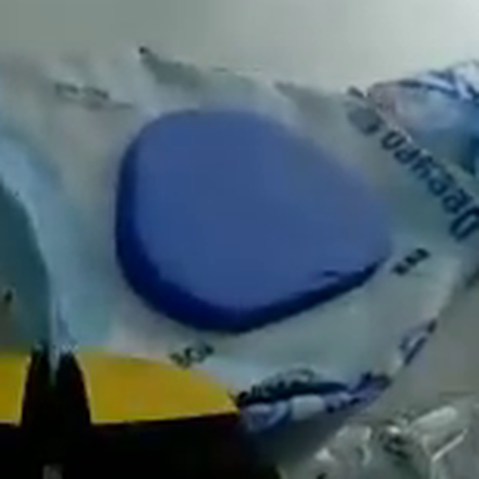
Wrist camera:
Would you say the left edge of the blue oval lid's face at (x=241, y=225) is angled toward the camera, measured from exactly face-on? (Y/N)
Y
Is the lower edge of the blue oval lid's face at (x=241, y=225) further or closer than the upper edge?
Closer
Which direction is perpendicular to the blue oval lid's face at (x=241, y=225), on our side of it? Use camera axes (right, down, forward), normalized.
x=0.55, y=-0.46, z=-0.70
